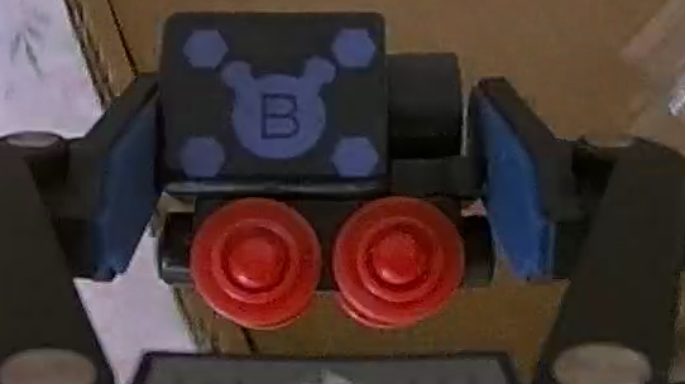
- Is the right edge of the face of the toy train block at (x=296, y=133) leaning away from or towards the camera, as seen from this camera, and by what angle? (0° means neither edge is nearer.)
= 2° towards
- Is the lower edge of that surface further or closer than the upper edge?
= closer
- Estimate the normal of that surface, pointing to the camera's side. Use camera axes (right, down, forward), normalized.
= [0.01, -0.12, -0.99]
